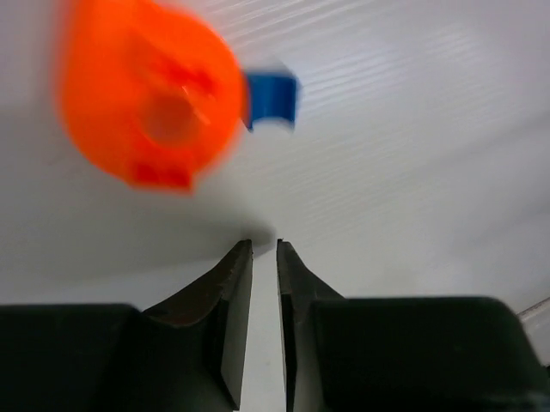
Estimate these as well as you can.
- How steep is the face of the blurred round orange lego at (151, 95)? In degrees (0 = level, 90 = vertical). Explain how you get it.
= Normal (right, down, forward): x=0.37, y=0.58, z=-0.73
Up: x=0.37, y=0.61, z=-0.70
Result: 2°.
